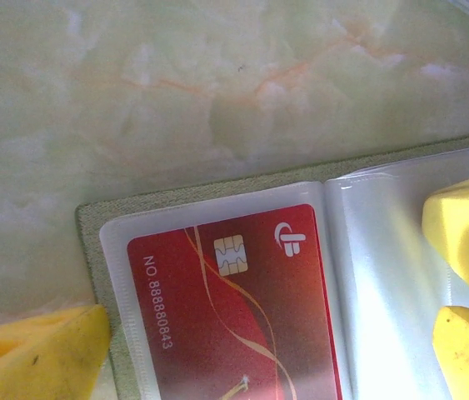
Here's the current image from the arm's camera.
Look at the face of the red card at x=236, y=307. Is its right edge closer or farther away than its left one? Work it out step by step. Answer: Normal (right, down, forward): x=0.17, y=0.07, z=-0.98
Result: Farther away
